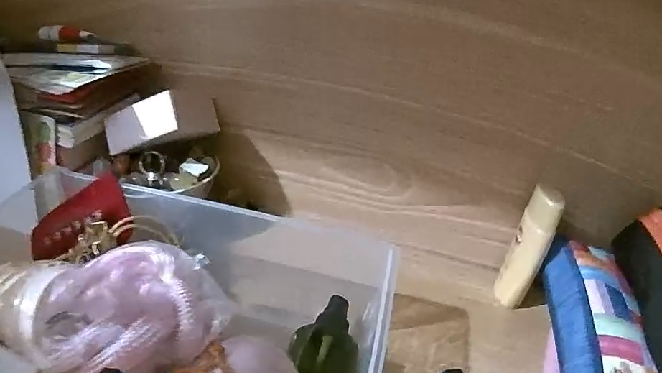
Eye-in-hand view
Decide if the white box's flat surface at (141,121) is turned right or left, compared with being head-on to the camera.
Left.
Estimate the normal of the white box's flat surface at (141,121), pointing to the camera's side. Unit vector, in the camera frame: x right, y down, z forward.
(-0.22, 0.13, -0.97)
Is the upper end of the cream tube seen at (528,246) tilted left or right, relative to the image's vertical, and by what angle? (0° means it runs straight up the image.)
Right by 23°.
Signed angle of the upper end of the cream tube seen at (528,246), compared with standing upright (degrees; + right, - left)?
0
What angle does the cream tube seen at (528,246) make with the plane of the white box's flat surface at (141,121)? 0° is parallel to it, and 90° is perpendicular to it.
17°.
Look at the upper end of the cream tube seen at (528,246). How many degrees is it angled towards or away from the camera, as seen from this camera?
Towards by 28°.
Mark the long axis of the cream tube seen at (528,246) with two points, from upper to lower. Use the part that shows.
(552,188) and (502,304)
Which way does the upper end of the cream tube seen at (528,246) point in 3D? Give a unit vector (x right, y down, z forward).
(0.13, -0.88, -0.46)
